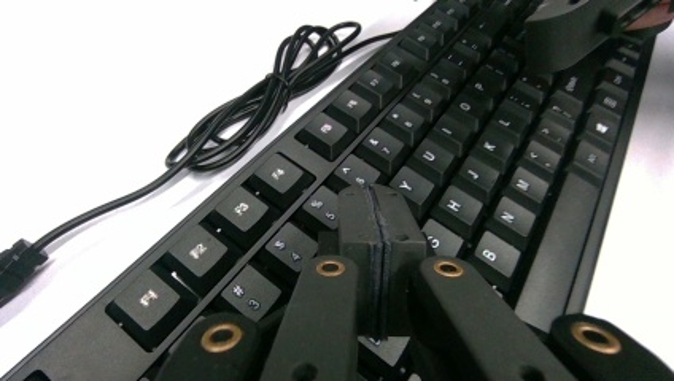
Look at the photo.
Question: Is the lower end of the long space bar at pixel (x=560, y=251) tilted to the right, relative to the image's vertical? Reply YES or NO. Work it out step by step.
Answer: Ends: lower (x=533, y=325); upper (x=587, y=176)
Result: NO

